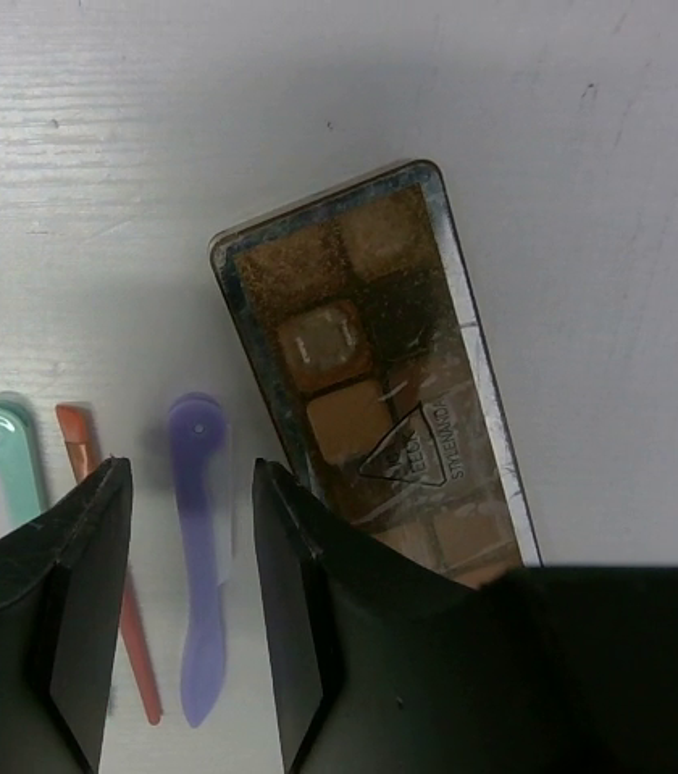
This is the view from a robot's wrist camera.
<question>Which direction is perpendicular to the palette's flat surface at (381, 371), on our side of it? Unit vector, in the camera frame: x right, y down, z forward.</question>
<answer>[0.21, 0.35, -0.91]</answer>
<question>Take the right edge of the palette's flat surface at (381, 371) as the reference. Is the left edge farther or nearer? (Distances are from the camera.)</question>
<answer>Nearer</answer>
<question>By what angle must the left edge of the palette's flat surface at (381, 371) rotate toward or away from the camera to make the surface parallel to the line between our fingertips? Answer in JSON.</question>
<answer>{"turn": "away", "degrees": 1}</answer>
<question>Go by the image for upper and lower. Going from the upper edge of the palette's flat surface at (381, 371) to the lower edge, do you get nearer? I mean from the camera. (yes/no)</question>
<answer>No</answer>
